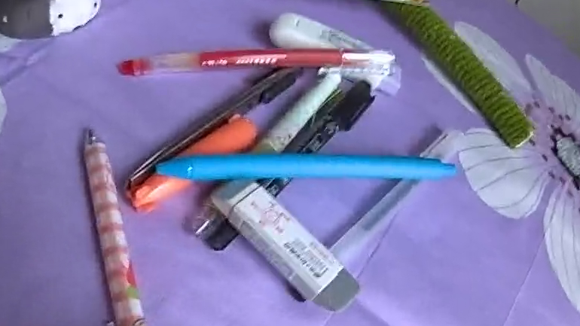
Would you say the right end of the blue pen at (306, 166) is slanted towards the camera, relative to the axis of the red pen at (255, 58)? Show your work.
Ends: right (455, 170); left (156, 170)
Axis, left to right (right, down, forward): (0.93, -0.01, 0.37)
Other ends: right (392, 61); left (117, 68)
Other axis, left to right: (0.98, -0.04, 0.20)
Result: no
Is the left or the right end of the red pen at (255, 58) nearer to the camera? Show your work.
Ends: left (117, 68); right (392, 61)
Axis, right to left (right, down, forward): (-0.98, 0.04, -0.20)
Result: left
